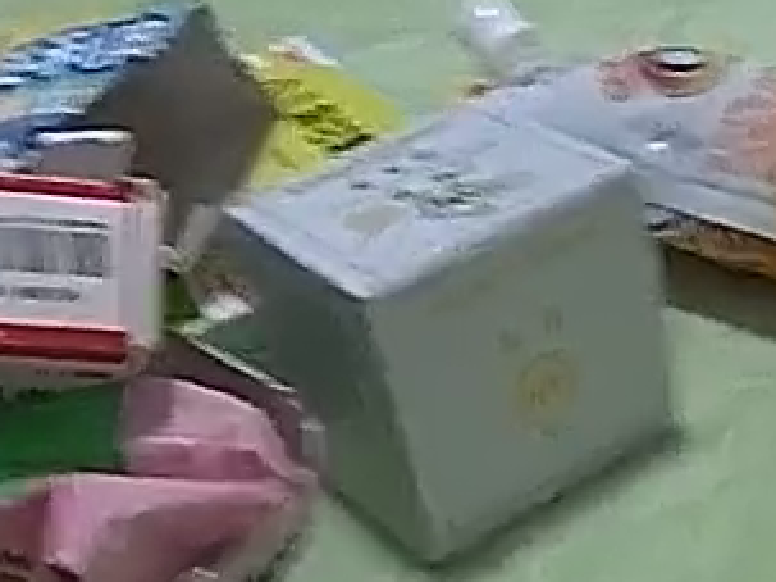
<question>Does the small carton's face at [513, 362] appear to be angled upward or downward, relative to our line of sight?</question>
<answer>downward</answer>
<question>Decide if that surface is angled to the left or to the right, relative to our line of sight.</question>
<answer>to the right</answer>
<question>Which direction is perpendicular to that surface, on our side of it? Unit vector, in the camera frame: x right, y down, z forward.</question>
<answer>[0.51, 0.27, -0.82]</answer>
